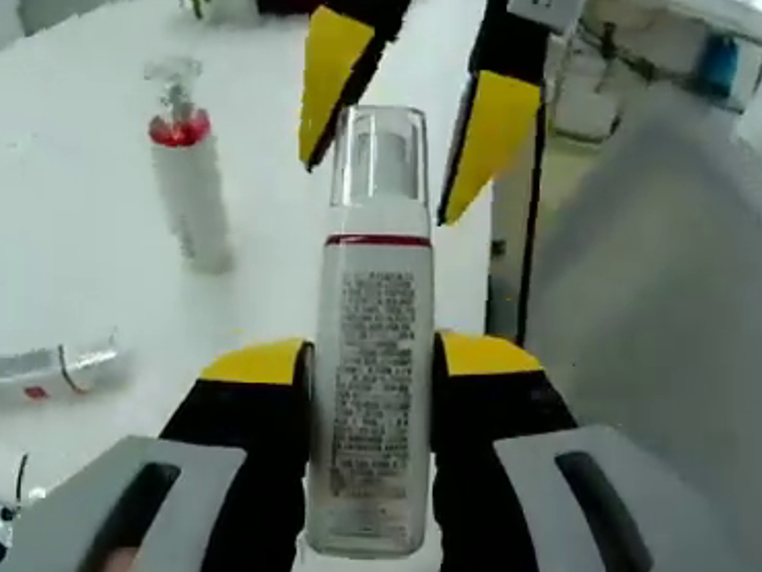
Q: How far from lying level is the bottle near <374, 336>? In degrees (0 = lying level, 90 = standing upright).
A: 28 degrees
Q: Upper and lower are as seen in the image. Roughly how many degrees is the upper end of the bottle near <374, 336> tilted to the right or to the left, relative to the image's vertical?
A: 3 degrees to the right
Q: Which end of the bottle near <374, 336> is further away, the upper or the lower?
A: the upper end
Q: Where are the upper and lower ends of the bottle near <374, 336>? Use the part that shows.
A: <381, 108> and <361, 557>
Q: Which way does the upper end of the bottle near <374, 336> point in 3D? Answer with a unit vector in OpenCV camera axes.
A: [0.03, -0.97, 0.24]
